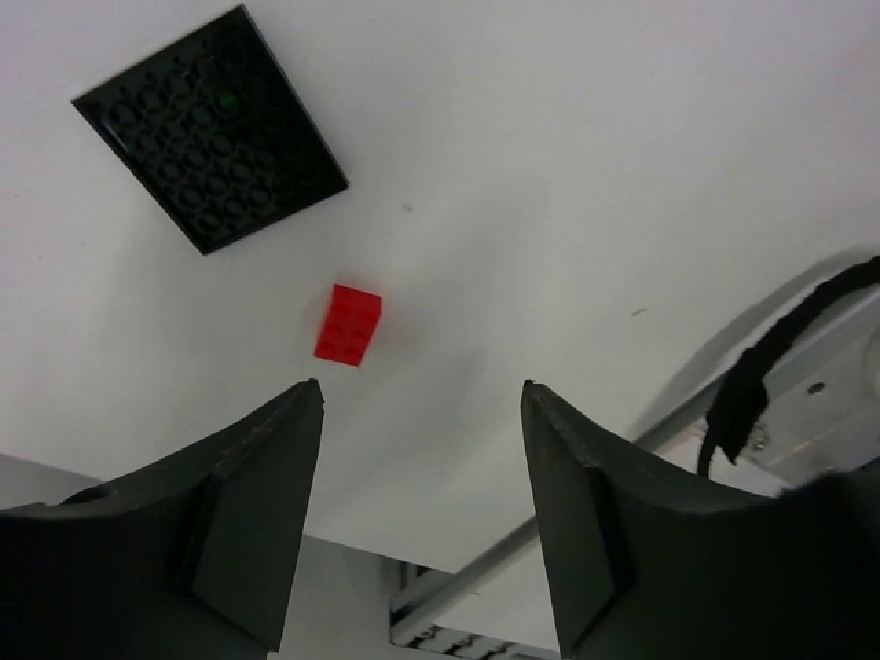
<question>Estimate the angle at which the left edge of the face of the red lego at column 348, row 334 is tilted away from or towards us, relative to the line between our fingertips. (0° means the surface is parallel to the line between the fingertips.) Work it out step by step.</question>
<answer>Normal (right, down, forward): [0.08, 0.49, -0.87]
Line between the fingertips: [1.00, -0.01, -0.01]
Result: 5 degrees towards us</answer>
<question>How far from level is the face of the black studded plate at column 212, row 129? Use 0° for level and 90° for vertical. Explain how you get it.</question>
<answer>Normal (right, down, forward): [0.08, 0.62, -0.78]
Up: [0.08, 0.64, -0.77]
Result: 1 degree</answer>
